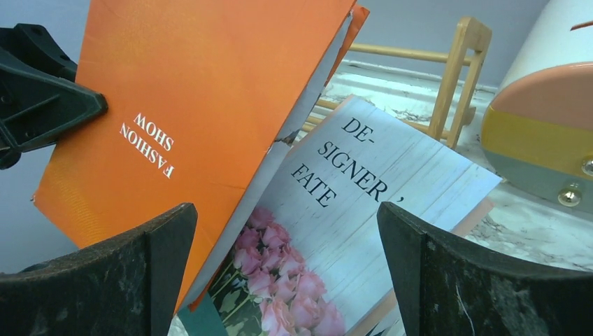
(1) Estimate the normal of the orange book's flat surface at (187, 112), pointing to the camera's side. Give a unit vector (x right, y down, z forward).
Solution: [-0.39, 0.11, -0.91]
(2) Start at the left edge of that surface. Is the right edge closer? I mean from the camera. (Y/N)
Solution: Y
